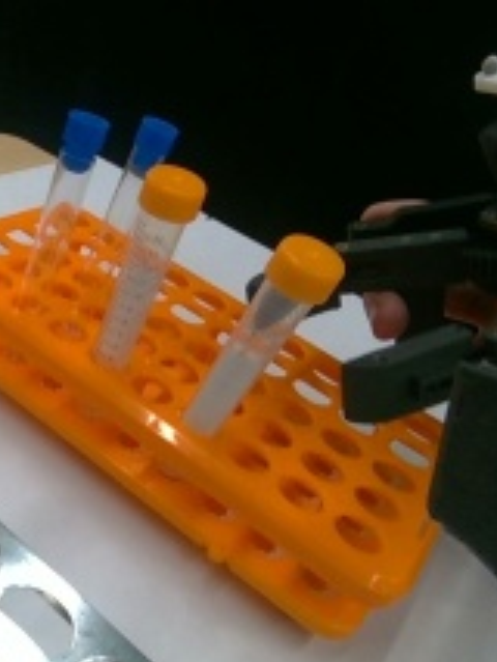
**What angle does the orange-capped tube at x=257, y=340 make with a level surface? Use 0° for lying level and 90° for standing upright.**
81°

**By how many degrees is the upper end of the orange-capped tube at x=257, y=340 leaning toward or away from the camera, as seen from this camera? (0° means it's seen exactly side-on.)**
36° toward

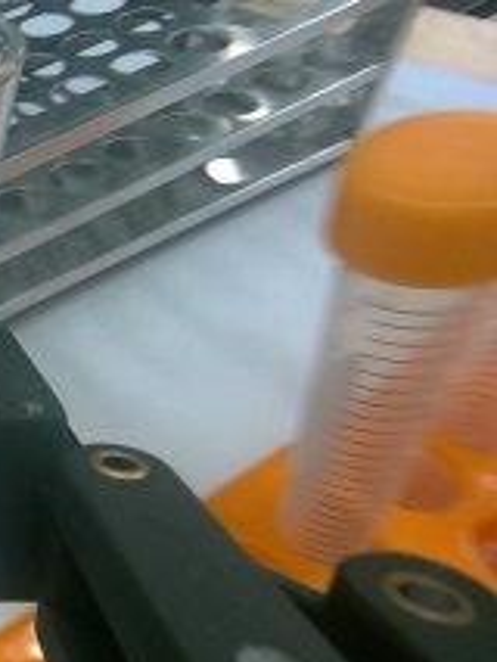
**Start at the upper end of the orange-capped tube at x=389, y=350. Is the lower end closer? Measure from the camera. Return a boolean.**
false

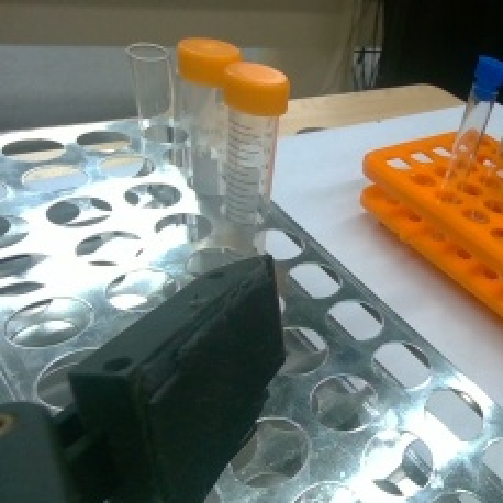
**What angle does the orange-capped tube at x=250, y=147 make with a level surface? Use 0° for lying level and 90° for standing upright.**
86°

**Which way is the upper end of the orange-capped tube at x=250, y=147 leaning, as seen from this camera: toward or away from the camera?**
toward

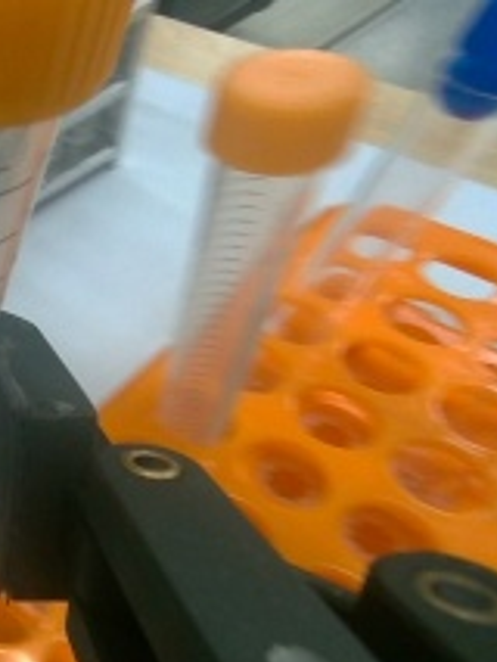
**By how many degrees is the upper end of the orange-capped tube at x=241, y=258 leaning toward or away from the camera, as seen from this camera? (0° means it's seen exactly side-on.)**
43° toward

